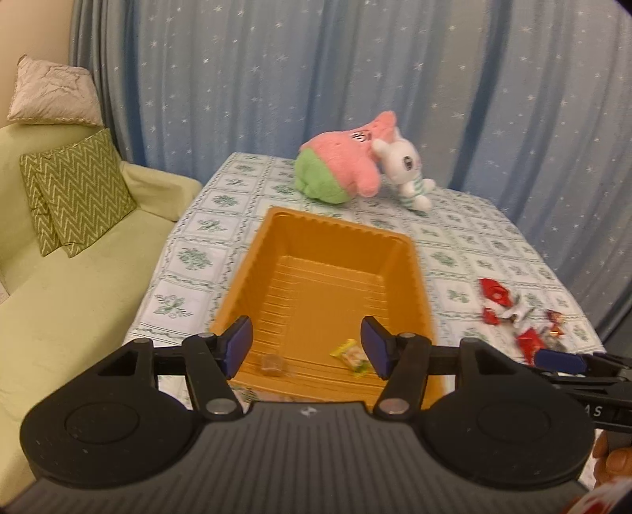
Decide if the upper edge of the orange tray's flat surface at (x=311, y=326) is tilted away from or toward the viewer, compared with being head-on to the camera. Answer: away from the viewer
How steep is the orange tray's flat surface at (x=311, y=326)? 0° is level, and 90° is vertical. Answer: 0°
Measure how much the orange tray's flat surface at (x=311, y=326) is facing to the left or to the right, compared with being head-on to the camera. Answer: to the right by 12°
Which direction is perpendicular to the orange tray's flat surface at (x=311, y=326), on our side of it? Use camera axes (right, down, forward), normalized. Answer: (0.17, -0.77, -0.62)
